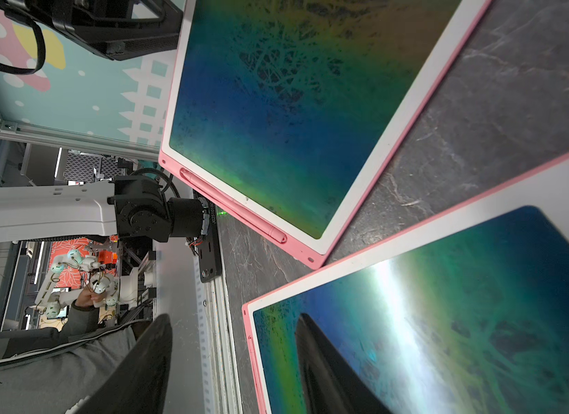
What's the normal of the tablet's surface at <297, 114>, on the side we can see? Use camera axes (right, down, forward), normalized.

[-0.33, 0.32, -0.89]

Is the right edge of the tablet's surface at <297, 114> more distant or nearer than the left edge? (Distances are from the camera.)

nearer

